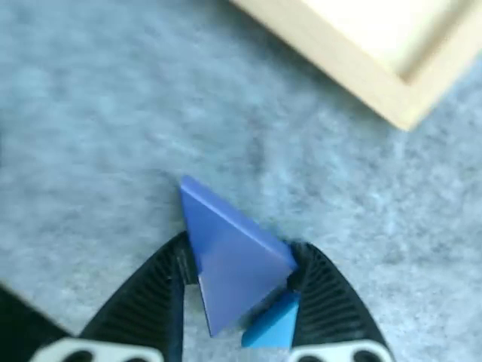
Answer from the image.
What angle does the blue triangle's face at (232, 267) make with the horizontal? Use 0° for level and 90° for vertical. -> 4 degrees.
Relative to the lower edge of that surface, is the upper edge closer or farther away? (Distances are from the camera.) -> Closer.
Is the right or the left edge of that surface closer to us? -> The right edge.
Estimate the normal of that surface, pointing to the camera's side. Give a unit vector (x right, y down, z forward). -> (-0.10, 0.41, -0.91)
